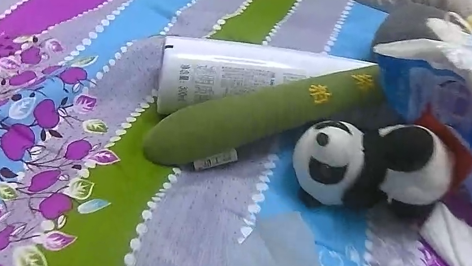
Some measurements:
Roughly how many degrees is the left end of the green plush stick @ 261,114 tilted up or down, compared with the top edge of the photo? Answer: 17 degrees down
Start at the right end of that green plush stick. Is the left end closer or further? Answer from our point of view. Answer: closer
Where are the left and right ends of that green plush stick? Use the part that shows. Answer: 143,153 and 381,81
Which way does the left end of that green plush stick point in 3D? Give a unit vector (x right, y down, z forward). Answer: x=-0.94, y=0.29, z=-0.16
